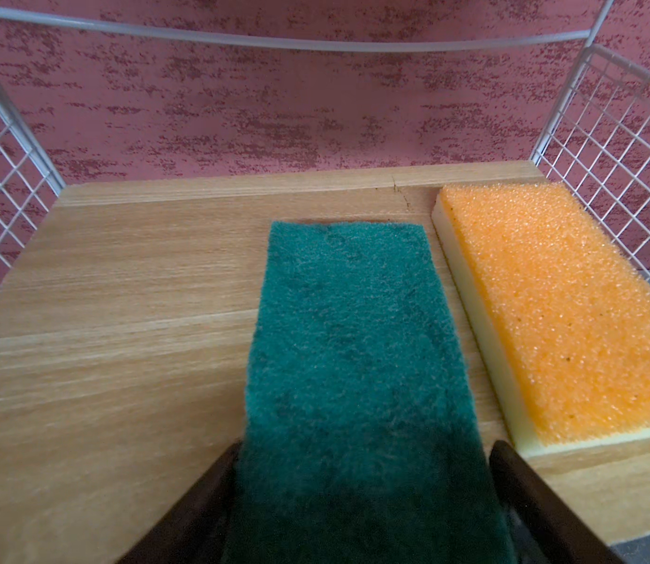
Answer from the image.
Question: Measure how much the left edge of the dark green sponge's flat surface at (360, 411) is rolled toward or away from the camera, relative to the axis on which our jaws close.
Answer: Toward by 2 deg.

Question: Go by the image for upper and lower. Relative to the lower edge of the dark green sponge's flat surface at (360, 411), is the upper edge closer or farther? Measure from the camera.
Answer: Farther.

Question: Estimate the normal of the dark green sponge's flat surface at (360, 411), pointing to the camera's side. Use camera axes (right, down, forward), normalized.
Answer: x=-0.05, y=-0.63, z=-0.77

